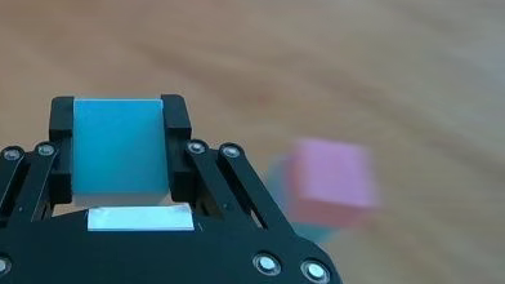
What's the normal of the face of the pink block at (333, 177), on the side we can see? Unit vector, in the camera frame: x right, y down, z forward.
x=0.23, y=-0.45, z=-0.86
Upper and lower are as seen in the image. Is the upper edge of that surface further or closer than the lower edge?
Further
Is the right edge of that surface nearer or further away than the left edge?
Further away
